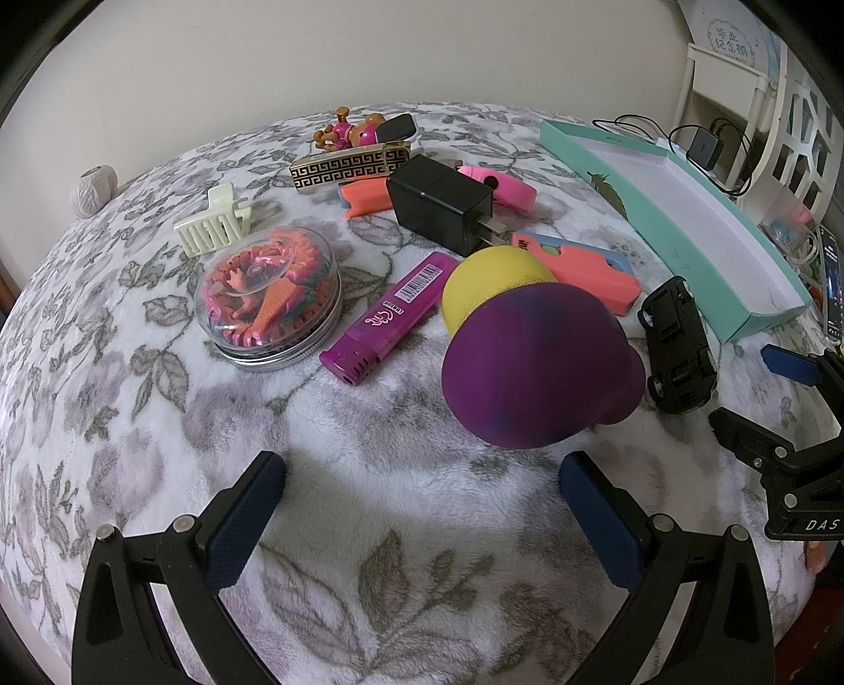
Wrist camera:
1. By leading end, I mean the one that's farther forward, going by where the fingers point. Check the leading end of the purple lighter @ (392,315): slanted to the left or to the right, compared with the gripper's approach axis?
right
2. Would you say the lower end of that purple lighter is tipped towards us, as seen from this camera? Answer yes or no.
yes
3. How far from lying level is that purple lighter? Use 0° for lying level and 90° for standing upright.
0°
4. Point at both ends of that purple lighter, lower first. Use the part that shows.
(334,375) and (452,256)
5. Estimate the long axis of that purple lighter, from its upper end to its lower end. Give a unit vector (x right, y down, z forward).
(-0.57, 0.66, -0.48)
